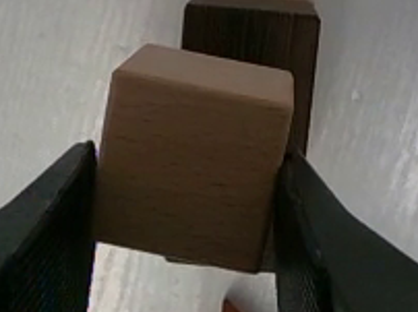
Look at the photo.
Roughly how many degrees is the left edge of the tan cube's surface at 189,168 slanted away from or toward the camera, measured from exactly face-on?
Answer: 5 degrees away
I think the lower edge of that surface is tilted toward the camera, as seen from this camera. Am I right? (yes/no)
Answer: No
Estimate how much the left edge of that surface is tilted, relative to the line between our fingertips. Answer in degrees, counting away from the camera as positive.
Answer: 2
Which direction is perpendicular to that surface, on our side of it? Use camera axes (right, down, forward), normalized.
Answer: [-0.05, 0.24, -0.97]
